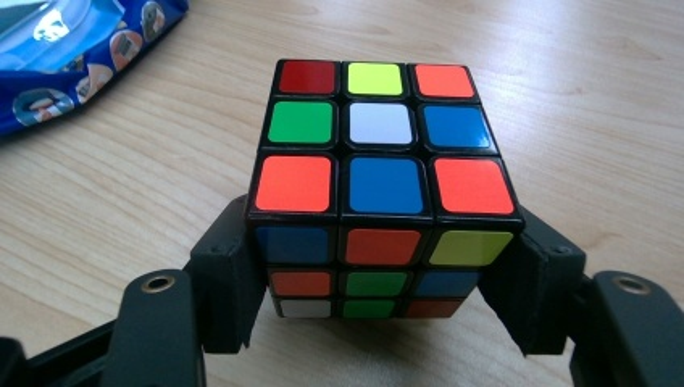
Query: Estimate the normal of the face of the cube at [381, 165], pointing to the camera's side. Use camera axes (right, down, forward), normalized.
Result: [0.05, -0.55, -0.83]
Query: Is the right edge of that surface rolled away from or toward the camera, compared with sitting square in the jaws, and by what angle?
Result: 2 degrees away
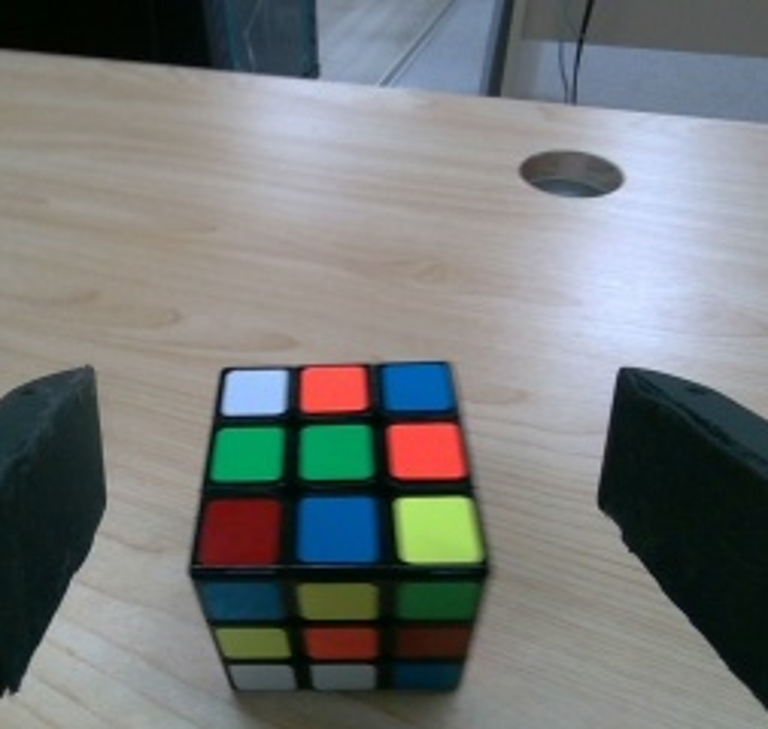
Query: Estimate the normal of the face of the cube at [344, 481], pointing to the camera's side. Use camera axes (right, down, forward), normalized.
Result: [0.03, -0.71, -0.70]
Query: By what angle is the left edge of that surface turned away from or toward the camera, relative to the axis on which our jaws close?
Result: 4 degrees away
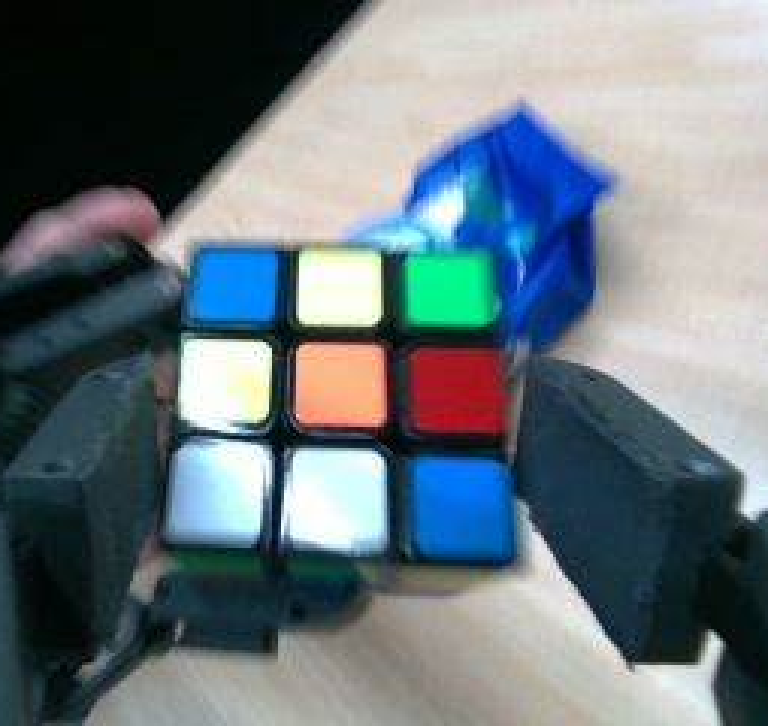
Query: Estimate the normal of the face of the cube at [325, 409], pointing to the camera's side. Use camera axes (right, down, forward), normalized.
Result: [0.10, -0.39, -0.91]
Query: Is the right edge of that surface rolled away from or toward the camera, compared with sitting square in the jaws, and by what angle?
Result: 3 degrees toward
